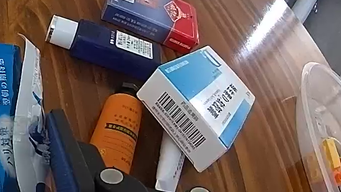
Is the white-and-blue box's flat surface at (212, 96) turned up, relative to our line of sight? Yes.
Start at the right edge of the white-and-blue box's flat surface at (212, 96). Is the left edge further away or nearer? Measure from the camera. Nearer.
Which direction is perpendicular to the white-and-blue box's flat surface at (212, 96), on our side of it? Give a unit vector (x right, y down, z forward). x=0.62, y=-0.64, z=-0.44
